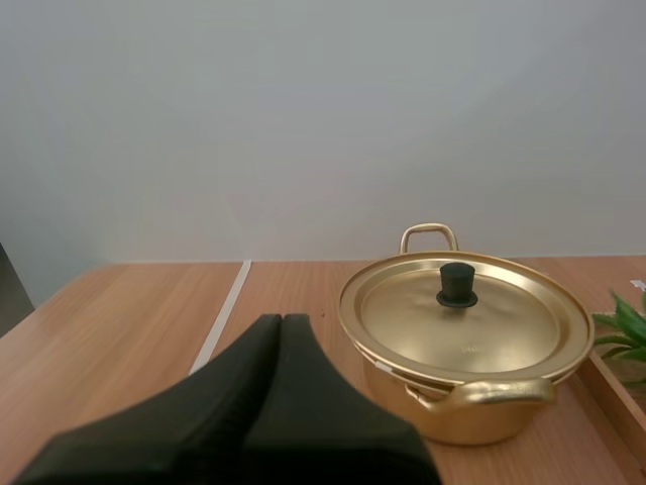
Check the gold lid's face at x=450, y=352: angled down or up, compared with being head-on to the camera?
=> Up.
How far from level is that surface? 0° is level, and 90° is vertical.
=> 2 degrees.
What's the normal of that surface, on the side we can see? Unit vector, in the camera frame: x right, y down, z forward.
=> [-0.06, -0.91, -0.41]
